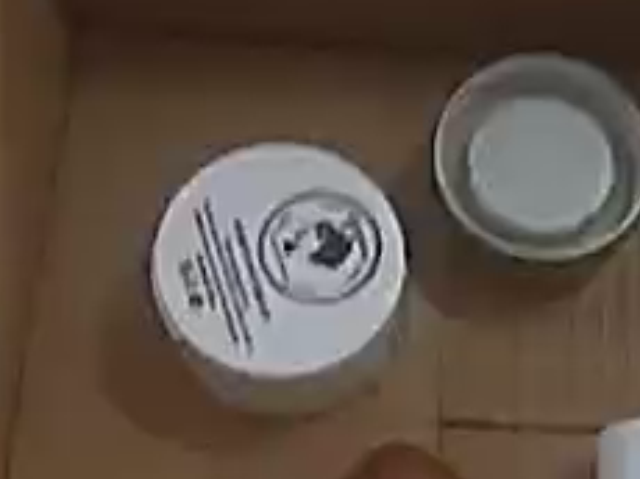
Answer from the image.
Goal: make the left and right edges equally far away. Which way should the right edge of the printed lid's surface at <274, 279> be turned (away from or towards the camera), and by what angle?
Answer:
turn it away from the camera by 2°
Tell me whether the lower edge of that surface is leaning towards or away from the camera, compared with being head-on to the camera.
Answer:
towards
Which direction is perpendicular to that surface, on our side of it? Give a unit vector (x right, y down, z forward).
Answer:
[0.00, -0.38, -0.93]
